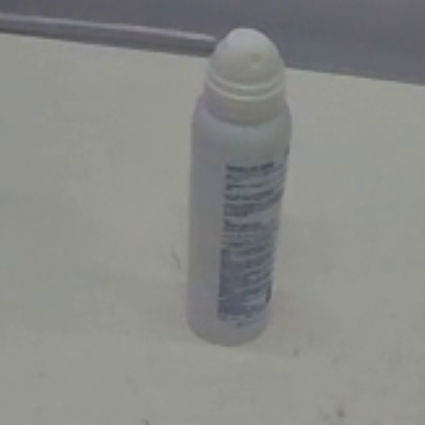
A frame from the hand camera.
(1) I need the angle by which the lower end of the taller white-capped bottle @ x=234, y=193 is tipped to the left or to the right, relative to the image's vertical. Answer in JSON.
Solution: {"direction": "left", "degrees": 5}
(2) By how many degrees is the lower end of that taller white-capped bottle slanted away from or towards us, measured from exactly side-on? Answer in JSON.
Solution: {"direction": "away", "degrees": 36}
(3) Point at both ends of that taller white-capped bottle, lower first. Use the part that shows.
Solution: x=220, y=343 and x=248, y=29
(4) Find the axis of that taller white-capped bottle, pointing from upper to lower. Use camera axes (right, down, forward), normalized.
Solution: (-0.06, 0.80, 0.60)
